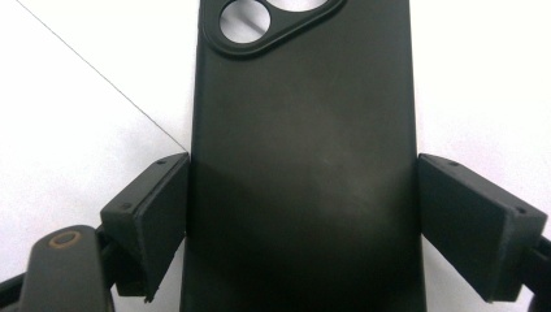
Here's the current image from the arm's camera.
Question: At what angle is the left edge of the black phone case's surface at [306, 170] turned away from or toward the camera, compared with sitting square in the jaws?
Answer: away by 1 degree

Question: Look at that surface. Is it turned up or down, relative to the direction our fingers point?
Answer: up

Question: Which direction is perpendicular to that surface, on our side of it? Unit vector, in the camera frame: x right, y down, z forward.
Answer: [-0.01, -0.06, -1.00]

